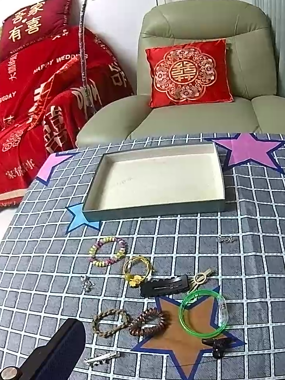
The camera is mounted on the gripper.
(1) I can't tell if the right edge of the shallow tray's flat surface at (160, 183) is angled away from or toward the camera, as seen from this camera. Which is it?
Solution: Toward.
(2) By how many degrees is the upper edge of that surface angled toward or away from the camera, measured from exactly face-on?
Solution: Away by 49°.
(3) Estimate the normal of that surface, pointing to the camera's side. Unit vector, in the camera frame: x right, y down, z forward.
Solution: [-0.20, -0.73, -0.65]
